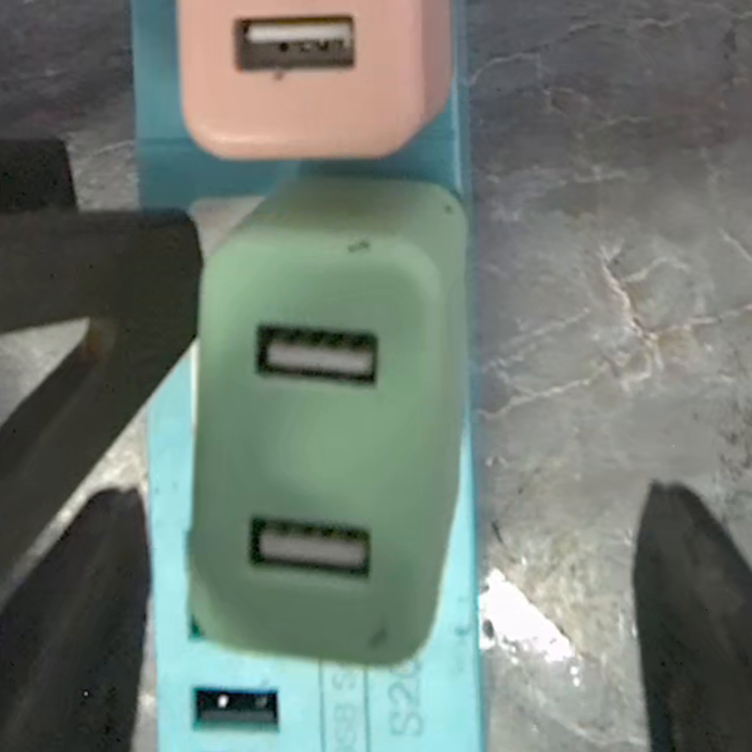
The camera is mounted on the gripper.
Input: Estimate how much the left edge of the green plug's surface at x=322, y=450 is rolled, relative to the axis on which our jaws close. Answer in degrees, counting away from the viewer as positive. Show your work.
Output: Normal (right, down, forward): x=-0.14, y=0.31, z=-0.94
Line between the fingertips: x=1.00, y=0.00, z=0.00
Result: 8
